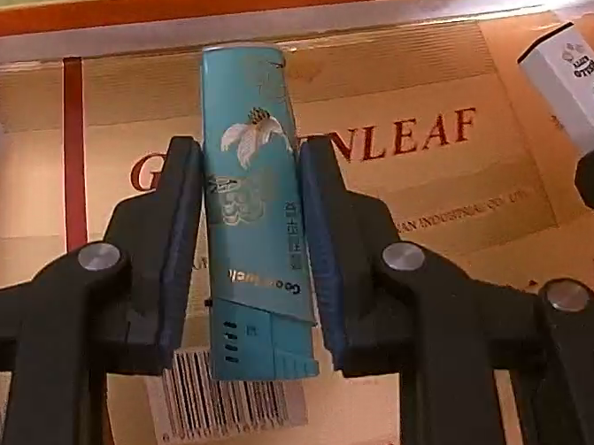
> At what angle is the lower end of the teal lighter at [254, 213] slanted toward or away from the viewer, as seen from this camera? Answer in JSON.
{"direction": "toward", "degrees": 15}
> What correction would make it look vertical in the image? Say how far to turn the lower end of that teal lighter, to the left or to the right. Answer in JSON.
{"turn": "left", "degrees": 5}
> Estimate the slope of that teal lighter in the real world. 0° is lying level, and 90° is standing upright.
3°
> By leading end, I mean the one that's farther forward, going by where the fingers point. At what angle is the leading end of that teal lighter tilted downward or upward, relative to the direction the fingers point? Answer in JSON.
{"direction": "up", "degrees": 39}
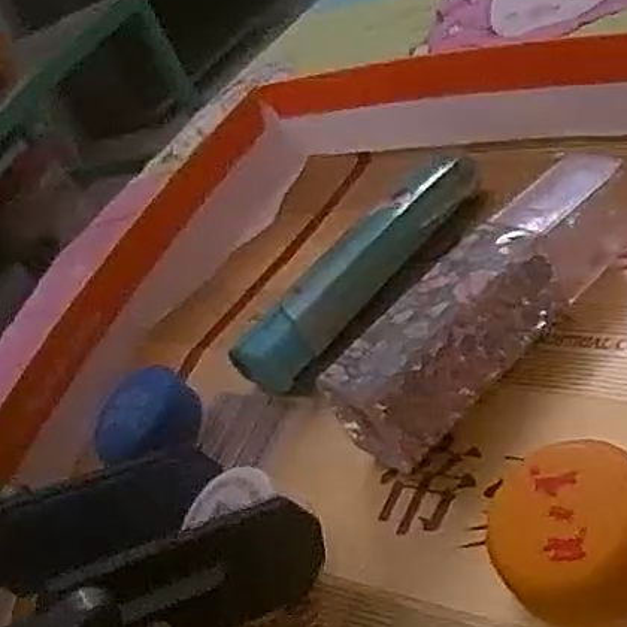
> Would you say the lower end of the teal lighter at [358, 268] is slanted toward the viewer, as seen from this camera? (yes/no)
yes
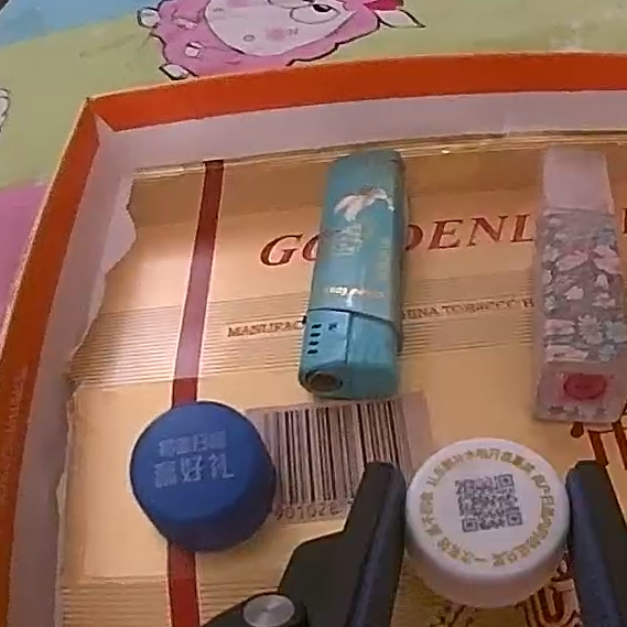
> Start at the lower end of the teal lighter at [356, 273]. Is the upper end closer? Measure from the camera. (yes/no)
no
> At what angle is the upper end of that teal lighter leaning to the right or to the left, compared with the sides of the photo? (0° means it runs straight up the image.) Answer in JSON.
{"direction": "right", "degrees": 2}
